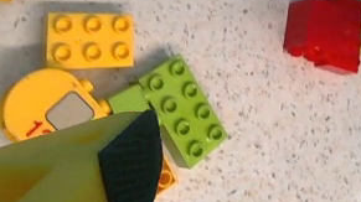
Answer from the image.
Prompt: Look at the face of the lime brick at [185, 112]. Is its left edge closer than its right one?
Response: yes

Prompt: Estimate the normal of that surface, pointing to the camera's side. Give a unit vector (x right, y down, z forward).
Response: x=0.40, y=-0.03, z=-0.92

